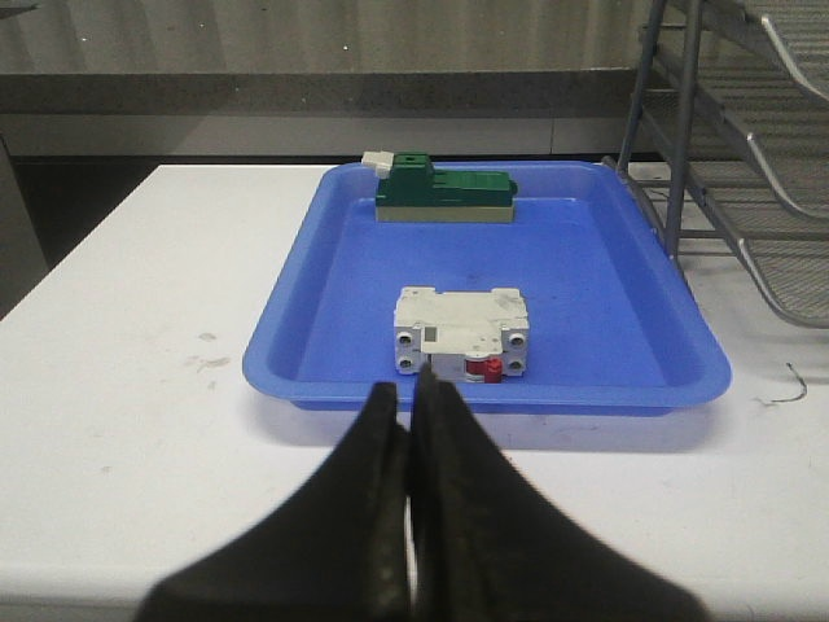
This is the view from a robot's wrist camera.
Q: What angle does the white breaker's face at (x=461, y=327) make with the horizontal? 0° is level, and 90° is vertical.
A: 1 degree
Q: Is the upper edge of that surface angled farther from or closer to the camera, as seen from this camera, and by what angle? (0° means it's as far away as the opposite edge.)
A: farther from the camera by 53 degrees
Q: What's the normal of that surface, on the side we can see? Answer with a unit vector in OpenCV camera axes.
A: [-0.01, -0.81, -0.58]
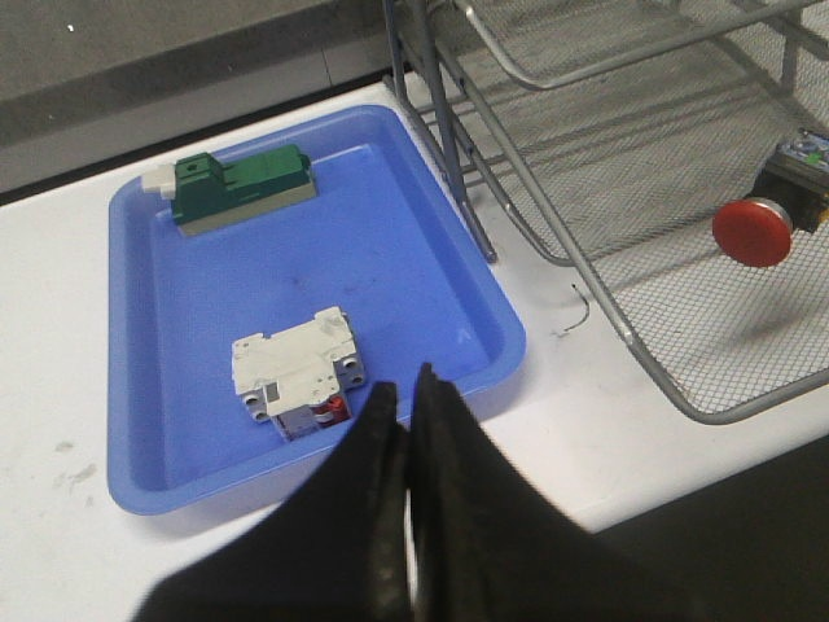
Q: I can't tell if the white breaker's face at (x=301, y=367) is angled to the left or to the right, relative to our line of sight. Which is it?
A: to the left
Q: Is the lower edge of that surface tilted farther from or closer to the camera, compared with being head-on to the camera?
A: closer to the camera
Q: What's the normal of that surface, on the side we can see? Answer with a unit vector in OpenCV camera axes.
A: [-0.14, -0.62, -0.77]
